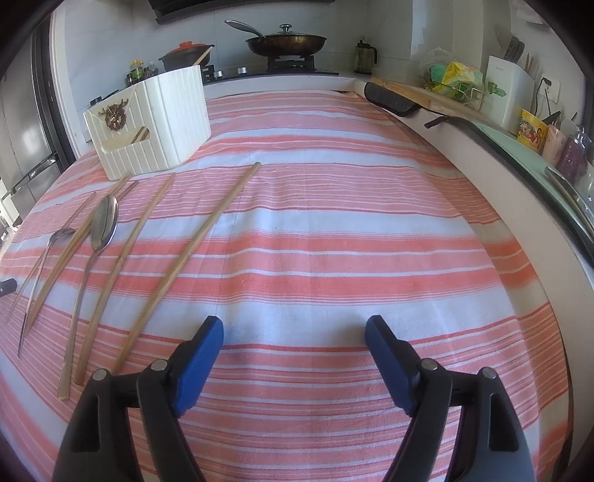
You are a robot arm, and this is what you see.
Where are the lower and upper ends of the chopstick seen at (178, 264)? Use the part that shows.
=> (114, 375) and (260, 163)
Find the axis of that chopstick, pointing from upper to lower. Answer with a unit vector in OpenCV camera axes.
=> x=-0.31, y=0.70, z=-0.65
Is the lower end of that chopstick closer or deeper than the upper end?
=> Closer.
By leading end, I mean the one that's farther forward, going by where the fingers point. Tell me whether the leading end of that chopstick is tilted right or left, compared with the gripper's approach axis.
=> Right.
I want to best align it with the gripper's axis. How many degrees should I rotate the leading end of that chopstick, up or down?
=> Turn it 37 deg down.
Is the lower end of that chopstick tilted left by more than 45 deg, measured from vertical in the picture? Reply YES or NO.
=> NO
